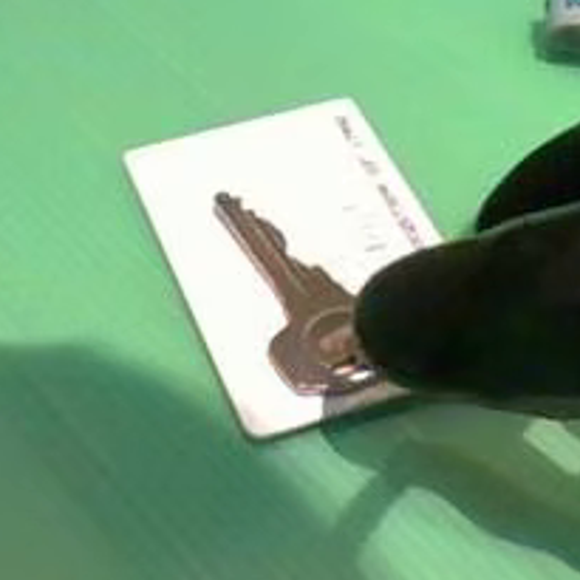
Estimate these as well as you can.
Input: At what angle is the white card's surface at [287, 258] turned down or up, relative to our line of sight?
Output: 46° up.
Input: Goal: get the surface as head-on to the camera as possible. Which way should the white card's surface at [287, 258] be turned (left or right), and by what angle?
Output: Turn it 1° right.
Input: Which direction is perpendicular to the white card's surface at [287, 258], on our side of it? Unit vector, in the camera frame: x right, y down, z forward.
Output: x=-0.01, y=-0.70, z=-0.71
